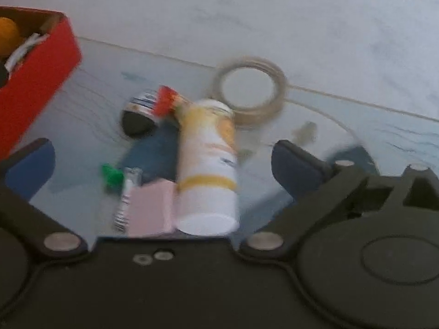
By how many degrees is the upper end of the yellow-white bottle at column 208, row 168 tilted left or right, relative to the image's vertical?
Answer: 0°
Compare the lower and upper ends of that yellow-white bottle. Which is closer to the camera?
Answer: The lower end
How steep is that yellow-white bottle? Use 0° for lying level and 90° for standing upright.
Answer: 1°
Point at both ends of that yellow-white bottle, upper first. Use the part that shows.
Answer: column 207, row 99 and column 207, row 236
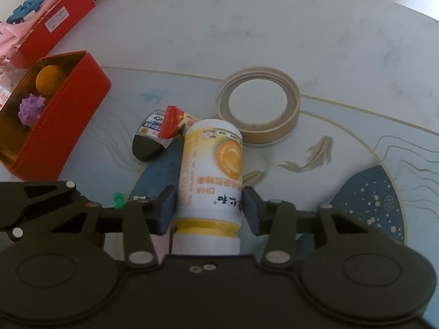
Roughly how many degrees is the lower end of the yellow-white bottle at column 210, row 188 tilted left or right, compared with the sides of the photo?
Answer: 3° left
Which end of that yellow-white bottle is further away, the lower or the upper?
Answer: The upper end
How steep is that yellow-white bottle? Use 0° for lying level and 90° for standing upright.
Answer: 4°
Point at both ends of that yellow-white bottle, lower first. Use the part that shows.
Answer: column 205, row 257 and column 214, row 118
